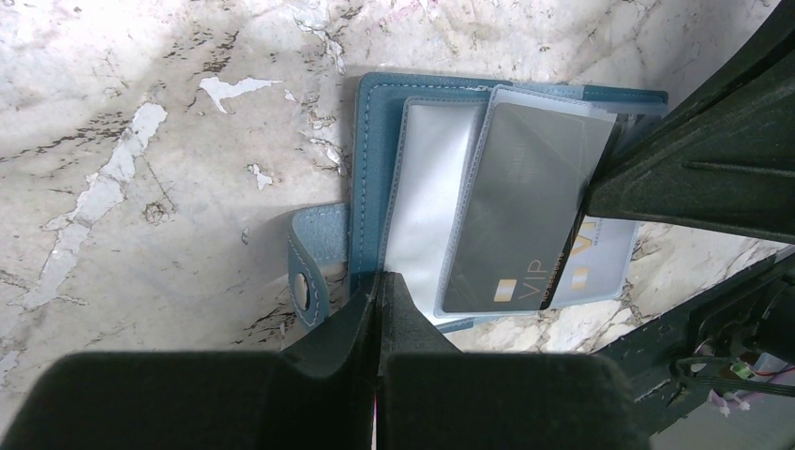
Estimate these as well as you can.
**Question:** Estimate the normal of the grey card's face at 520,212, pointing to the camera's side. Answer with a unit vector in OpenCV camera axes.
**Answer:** [0.29, 0.38, -0.88]

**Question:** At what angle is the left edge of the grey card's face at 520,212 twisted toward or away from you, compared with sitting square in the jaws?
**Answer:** Toward me by 17°

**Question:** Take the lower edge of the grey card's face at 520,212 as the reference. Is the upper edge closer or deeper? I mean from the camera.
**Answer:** Closer

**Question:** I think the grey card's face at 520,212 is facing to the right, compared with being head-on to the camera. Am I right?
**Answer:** Yes

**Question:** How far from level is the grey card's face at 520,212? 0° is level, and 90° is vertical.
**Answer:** 10°

